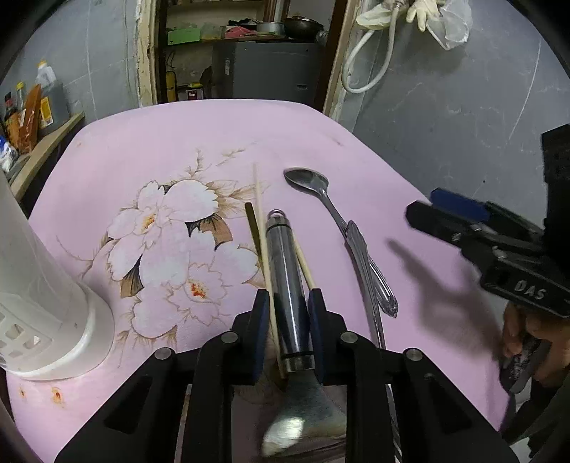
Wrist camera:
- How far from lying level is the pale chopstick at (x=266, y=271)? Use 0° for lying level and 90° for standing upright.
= 4 deg
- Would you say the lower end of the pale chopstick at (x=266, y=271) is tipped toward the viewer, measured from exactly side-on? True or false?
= true
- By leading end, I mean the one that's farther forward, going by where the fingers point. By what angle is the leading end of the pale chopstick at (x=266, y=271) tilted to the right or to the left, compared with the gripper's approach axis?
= left by 10 deg
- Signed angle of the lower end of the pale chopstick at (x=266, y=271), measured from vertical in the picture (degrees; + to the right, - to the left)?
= 7
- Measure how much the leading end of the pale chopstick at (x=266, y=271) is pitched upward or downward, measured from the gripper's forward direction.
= up by 34 deg
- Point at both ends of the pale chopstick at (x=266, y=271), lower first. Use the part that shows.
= (x=282, y=378) and (x=255, y=163)
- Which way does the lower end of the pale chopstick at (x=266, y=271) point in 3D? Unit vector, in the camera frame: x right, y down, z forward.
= [0.15, 0.72, -0.68]
